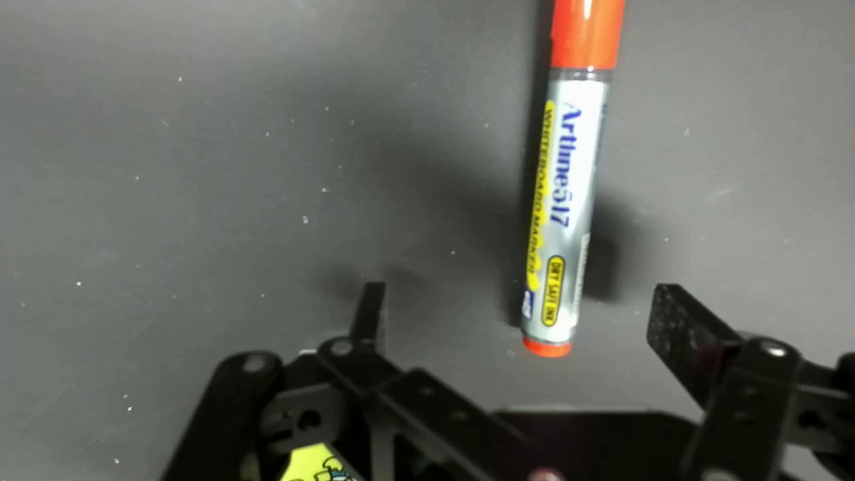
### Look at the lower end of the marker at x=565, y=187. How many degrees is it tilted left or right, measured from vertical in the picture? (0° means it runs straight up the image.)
7 degrees left

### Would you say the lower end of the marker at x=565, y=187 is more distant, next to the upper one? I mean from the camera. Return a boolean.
True

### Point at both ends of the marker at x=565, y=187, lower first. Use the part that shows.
x=544, y=356 and x=589, y=0

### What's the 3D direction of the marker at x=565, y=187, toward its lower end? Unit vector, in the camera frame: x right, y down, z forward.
x=-0.04, y=0.95, z=0.31

